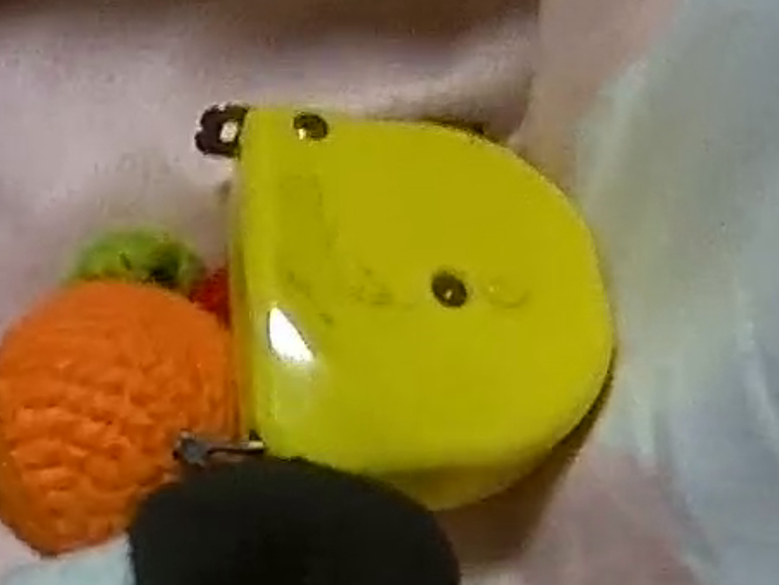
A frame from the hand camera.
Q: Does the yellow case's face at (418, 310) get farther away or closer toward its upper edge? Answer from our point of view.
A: Farther away.
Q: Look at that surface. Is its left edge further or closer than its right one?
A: Closer.
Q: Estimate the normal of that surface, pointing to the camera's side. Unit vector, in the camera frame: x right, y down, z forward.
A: [0.31, -0.37, -0.88]
